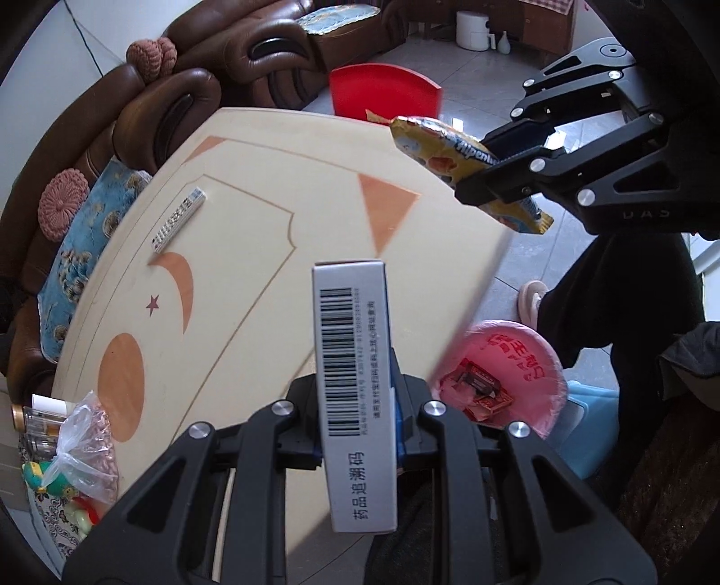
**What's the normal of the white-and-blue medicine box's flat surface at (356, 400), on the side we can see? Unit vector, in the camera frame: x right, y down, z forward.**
[-0.02, -0.14, -0.99]

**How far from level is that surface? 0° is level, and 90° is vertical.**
16°

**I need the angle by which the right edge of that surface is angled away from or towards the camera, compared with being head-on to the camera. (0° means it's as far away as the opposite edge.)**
towards by 2°

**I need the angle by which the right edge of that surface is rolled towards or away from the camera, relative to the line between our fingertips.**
towards by 2°

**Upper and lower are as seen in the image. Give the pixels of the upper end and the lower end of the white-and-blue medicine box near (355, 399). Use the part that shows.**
(346, 261) and (367, 533)

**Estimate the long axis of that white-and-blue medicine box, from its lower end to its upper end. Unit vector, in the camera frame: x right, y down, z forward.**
[-0.07, -0.99, 0.14]

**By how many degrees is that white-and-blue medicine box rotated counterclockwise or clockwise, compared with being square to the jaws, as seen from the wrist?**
counterclockwise by 5°

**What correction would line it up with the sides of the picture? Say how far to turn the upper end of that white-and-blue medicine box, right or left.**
turn it right by 4°

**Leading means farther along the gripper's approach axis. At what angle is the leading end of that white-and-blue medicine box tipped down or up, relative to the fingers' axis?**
up by 66°

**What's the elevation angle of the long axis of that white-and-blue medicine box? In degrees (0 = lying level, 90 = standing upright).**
13°

